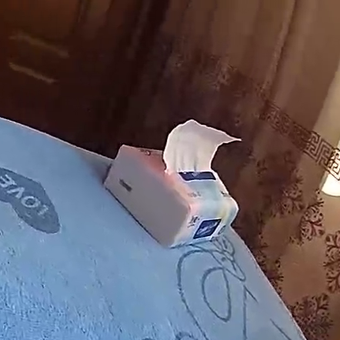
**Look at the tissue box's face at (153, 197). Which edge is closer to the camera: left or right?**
the right edge

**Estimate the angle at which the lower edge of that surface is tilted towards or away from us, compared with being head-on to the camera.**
towards us by 3 degrees

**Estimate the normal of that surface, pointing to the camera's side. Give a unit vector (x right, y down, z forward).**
[-0.45, -0.08, -0.89]

